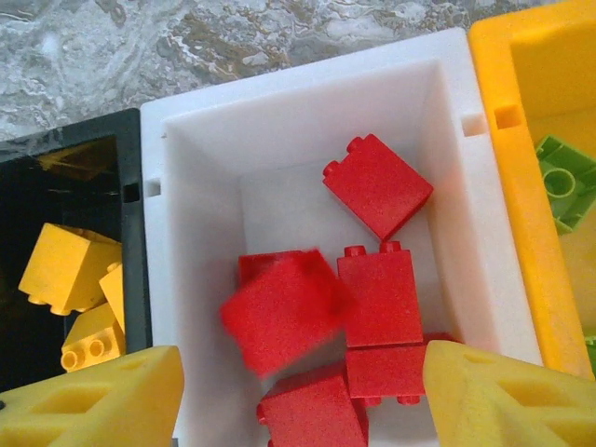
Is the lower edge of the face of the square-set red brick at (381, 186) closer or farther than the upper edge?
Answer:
closer
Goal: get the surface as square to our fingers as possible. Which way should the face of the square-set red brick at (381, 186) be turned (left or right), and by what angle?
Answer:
turn it right by 15 degrees
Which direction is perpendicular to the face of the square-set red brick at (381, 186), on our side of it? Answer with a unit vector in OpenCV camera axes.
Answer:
(-0.22, -0.14, -0.96)
